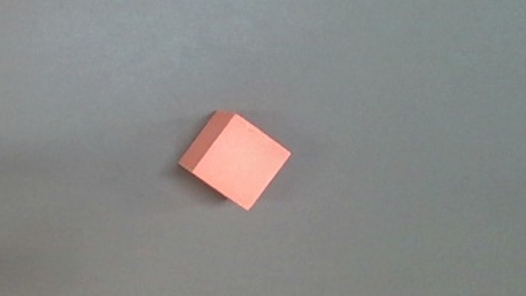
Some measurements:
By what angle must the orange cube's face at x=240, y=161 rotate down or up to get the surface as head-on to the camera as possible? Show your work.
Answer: Normal (right, down, forward): [0.28, 0.09, -0.95]
Result: turn it up by 7 deg
